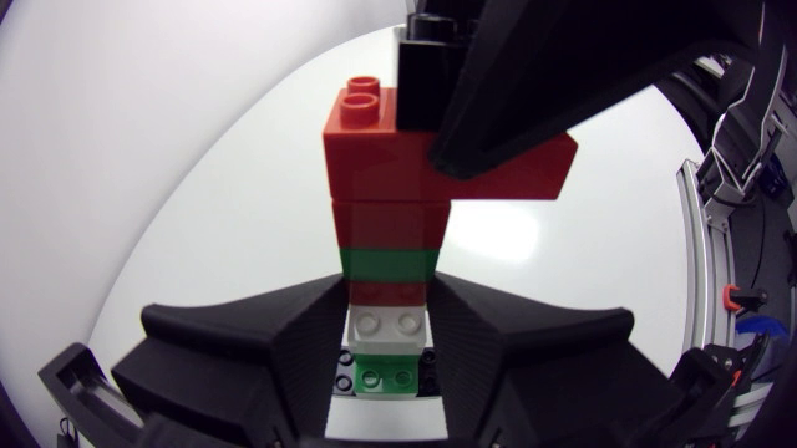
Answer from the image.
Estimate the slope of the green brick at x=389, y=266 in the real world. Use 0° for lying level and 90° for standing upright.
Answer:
16 deg
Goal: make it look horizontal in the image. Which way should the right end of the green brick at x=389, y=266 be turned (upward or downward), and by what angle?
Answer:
turn it 1 deg up
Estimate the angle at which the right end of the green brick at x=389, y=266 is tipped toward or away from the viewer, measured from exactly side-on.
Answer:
5 deg away
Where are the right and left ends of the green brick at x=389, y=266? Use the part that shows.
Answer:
x=439, y=266 and x=340, y=264
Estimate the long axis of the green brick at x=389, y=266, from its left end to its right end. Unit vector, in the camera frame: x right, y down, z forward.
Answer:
x=0.99, y=0.03, z=0.10
